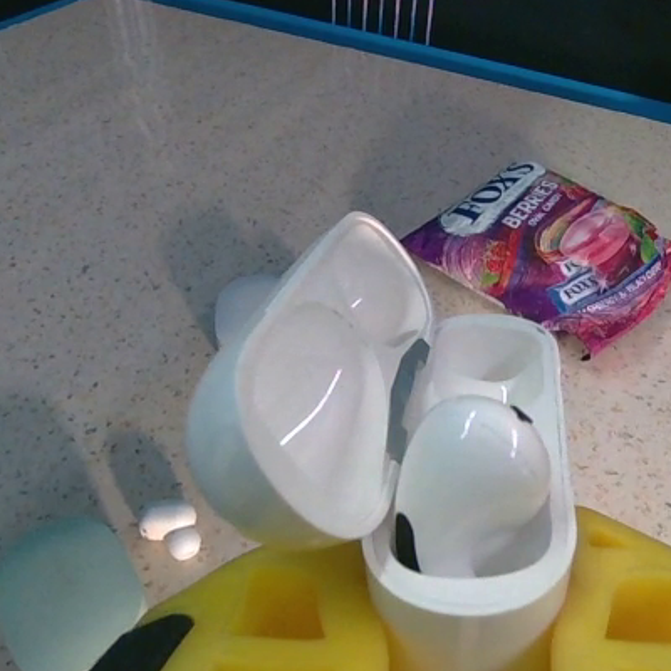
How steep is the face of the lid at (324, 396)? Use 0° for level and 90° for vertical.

47°

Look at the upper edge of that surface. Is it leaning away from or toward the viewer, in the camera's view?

away from the viewer

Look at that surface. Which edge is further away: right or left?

the right edge

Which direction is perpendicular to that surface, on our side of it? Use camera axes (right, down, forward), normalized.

[0.73, -0.53, -0.43]

